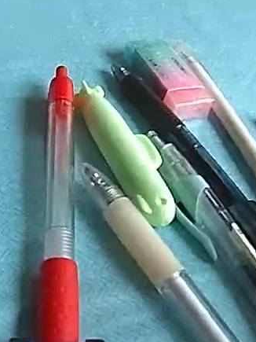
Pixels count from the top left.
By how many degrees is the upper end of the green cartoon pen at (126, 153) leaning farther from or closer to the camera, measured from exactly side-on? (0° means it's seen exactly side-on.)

farther by 35°

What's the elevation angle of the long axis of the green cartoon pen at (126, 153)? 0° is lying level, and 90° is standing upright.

0°

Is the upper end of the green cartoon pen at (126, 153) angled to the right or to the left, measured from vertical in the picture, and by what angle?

left by 33°

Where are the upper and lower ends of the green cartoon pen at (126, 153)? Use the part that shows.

(80, 84) and (171, 223)

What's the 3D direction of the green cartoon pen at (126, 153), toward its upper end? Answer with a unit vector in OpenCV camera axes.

(-0.45, -0.72, 0.53)

